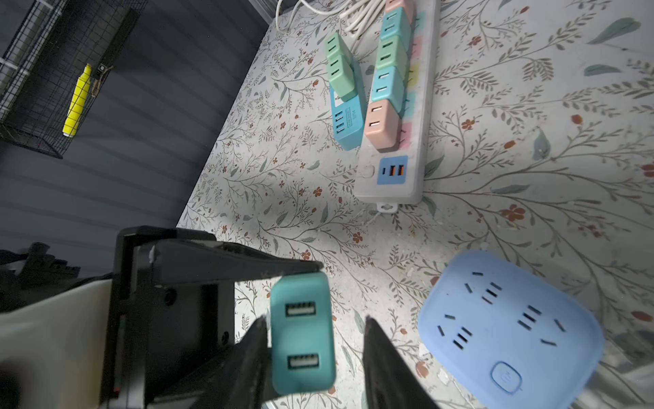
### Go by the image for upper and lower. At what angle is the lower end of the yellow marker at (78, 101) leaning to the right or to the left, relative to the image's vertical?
left by 17°

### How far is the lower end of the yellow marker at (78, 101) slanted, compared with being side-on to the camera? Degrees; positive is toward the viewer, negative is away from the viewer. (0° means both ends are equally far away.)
-2

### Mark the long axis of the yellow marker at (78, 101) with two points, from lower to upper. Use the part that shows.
(67, 137) and (89, 64)

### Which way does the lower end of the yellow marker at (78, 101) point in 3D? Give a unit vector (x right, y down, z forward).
[-0.36, 0.93, 0.05]

